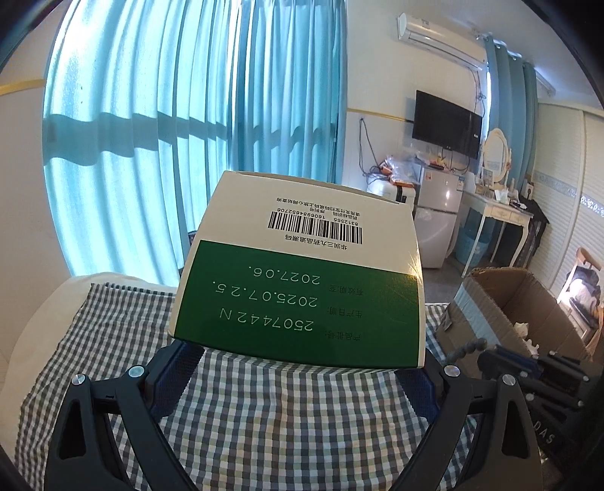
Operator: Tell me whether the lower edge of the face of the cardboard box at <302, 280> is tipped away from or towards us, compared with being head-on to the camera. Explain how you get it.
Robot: Normal (right, down, forward): x=0.14, y=-0.48, z=-0.87
Result: Towards us
